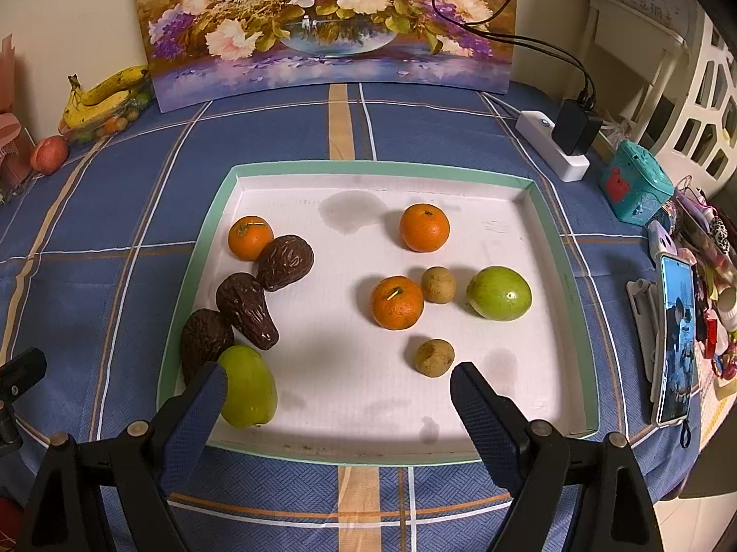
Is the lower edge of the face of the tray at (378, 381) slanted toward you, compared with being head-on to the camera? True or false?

True.

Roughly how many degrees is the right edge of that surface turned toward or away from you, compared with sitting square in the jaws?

3° toward me.

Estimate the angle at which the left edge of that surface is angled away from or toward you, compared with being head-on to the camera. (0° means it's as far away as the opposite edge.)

5° toward me.

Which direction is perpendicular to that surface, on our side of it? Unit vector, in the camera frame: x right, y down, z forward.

x=0.04, y=-0.50, z=-0.87

